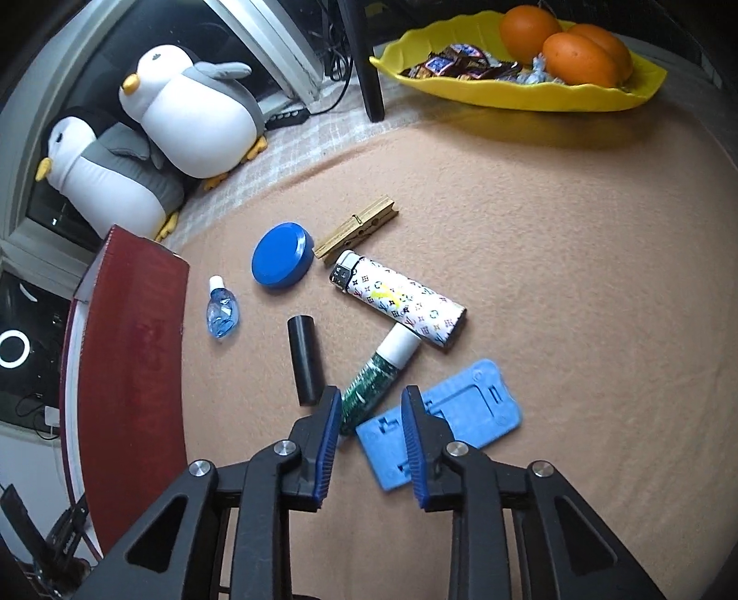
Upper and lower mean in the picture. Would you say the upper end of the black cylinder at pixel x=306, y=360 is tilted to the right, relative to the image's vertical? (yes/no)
No
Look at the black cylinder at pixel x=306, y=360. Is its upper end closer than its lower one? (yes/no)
No
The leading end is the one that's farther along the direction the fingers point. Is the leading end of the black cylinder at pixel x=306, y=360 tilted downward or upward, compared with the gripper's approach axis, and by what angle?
55° upward
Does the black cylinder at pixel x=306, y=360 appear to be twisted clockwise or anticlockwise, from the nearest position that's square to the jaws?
Anticlockwise
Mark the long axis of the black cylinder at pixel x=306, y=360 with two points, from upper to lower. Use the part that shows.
x=299, y=315 and x=314, y=406
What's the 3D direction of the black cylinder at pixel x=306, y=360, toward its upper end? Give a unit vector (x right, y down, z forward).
x=-0.22, y=-0.89, z=0.40
